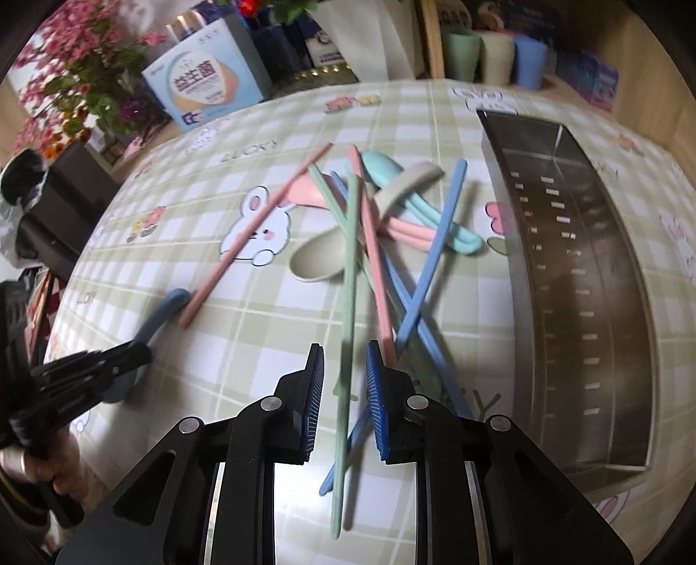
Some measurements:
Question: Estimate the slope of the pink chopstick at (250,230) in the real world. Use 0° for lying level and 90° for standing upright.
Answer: 0 degrees

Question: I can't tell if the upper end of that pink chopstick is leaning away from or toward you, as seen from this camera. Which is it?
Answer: Away from me

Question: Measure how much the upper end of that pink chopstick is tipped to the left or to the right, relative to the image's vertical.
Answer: To the right by 39 degrees

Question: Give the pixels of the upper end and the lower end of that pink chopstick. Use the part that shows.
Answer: (329,141) and (181,327)

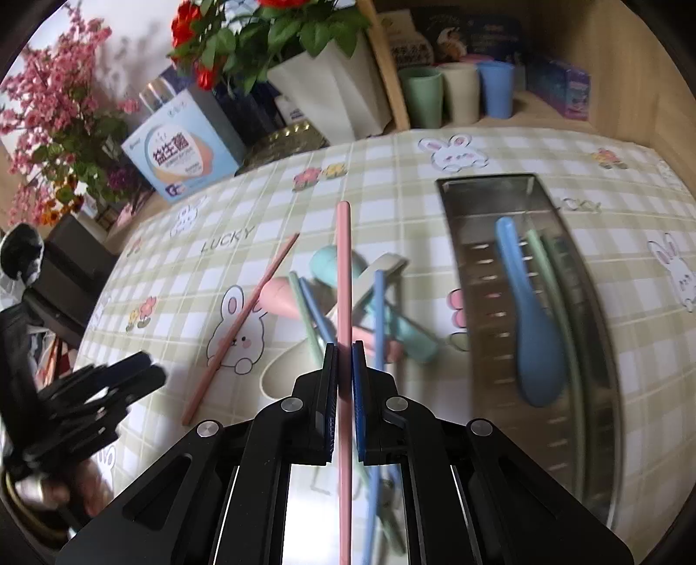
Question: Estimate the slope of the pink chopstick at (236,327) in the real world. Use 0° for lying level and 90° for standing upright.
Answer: 0 degrees

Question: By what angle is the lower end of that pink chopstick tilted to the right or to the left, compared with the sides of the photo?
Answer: To the left by 30 degrees

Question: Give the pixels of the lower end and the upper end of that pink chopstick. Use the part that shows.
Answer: (184,425) and (297,232)

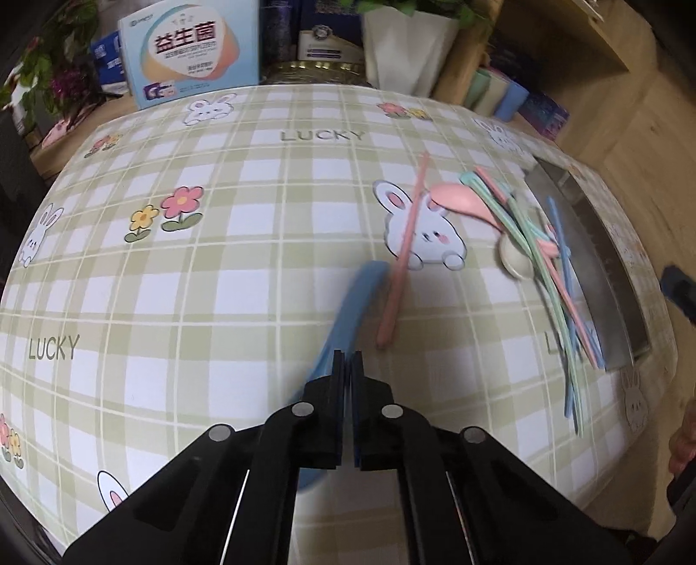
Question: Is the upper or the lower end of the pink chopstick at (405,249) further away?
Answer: The upper end

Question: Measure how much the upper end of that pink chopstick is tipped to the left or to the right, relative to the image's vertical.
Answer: To the right by 13 degrees

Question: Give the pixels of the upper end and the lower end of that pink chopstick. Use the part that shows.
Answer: (425,151) and (381,348)

